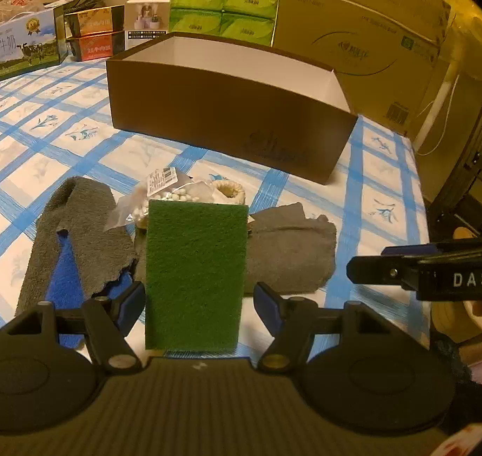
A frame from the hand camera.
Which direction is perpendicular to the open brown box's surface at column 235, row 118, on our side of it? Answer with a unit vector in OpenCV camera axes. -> (-0.22, 0.74, -0.63)
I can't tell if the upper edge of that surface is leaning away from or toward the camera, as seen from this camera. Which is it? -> Toward
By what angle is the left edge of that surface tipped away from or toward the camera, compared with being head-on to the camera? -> Away by 14 degrees
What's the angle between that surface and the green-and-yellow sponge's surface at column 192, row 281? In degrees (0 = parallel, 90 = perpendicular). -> 52 degrees
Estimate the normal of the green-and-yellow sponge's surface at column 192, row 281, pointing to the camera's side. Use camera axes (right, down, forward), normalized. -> (0.25, 0.09, -0.97)
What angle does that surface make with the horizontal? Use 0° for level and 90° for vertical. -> 41 degrees
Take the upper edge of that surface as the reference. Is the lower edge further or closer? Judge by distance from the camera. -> Further
